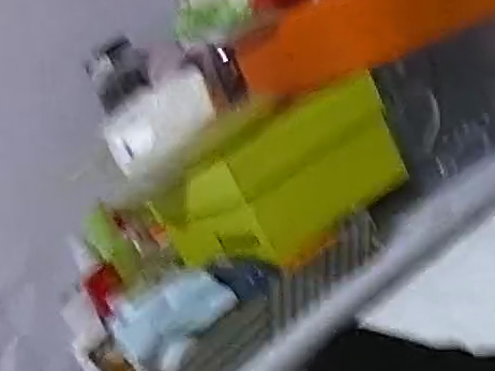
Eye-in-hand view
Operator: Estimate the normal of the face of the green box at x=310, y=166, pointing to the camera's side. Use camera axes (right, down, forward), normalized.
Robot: x=0.37, y=-0.08, z=-0.93
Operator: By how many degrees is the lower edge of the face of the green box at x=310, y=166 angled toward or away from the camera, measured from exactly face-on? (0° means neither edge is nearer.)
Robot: 6 degrees toward.
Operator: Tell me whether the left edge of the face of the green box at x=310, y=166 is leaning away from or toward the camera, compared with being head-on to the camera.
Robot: Toward.
